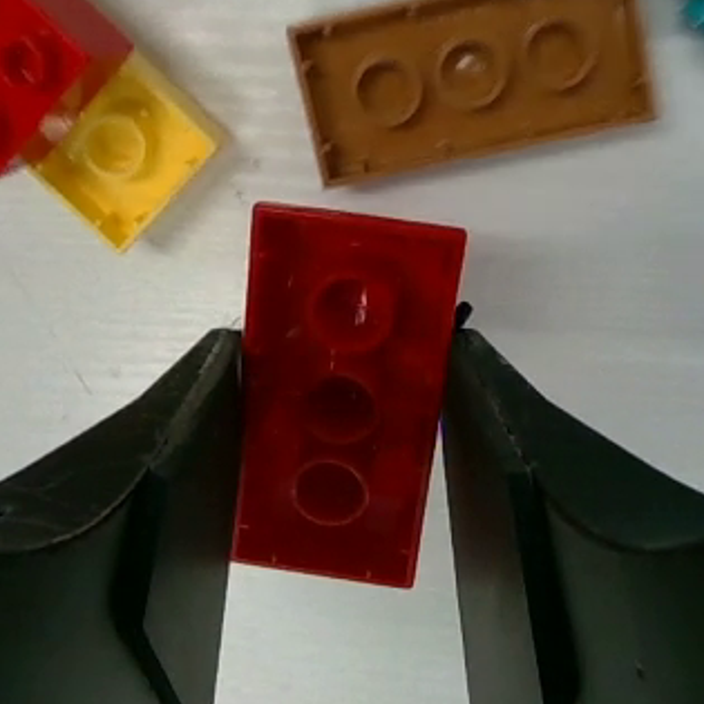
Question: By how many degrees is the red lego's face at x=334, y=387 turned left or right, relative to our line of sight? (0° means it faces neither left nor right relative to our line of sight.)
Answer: 4° left

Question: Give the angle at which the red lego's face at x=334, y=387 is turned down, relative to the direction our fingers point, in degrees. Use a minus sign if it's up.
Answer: -42

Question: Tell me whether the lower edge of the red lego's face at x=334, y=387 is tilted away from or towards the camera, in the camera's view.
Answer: away from the camera

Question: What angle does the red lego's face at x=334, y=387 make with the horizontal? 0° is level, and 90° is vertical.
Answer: 8°

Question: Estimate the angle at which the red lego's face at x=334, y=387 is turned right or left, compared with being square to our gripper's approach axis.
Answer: 3° left

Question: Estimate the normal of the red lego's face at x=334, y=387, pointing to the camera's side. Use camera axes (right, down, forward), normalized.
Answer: x=-0.05, y=0.25, z=-0.97

